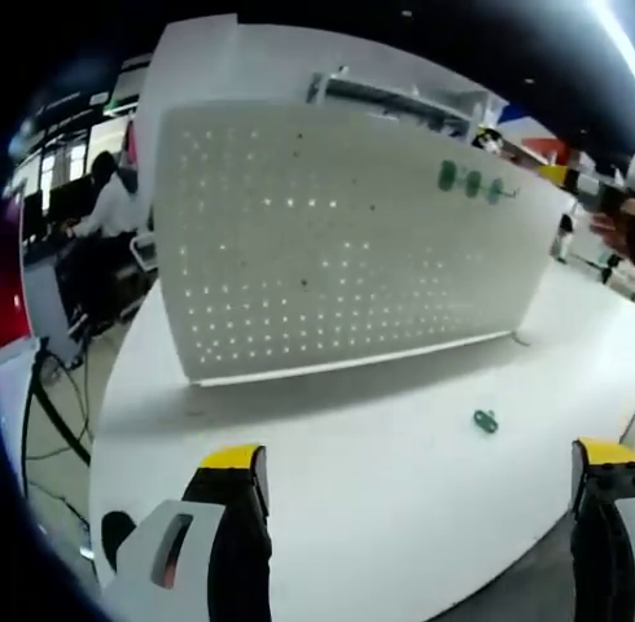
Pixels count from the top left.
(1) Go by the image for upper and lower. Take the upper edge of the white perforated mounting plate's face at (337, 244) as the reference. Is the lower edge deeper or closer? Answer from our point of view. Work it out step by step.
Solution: Normal (right, down, forward): (0.23, 0.50, -0.83)
Result: deeper
